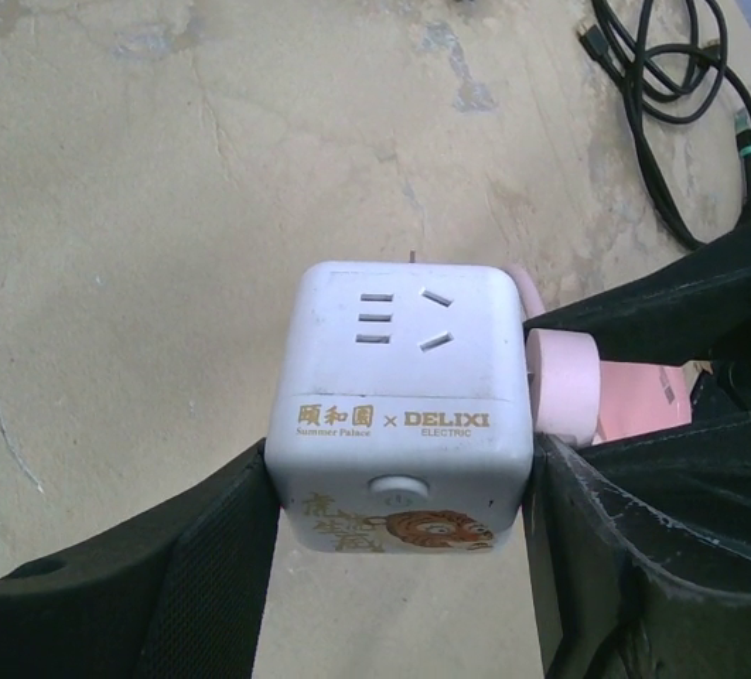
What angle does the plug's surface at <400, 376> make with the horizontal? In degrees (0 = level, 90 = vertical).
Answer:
39 degrees
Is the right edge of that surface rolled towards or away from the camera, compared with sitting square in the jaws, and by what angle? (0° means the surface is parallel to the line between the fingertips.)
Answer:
away from the camera by 2 degrees
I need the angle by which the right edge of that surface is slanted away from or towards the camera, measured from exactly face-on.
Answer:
0 degrees
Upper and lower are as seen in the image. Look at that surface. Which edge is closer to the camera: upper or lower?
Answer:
the lower edge
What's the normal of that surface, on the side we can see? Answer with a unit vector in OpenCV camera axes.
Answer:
x=-0.04, y=-0.60, z=-0.80
